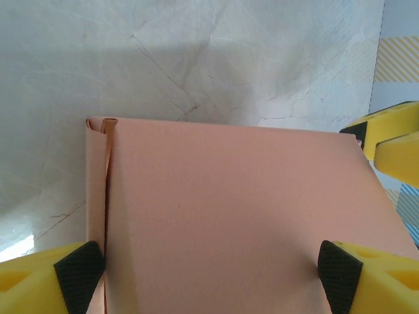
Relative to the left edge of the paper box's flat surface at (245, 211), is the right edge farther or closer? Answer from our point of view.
Farther
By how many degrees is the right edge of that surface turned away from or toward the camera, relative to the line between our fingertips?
25 degrees away from the camera
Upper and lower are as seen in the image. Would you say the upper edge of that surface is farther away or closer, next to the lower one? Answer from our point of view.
Farther away
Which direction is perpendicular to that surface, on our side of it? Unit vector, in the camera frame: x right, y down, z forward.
x=0.43, y=-0.51, z=-0.75
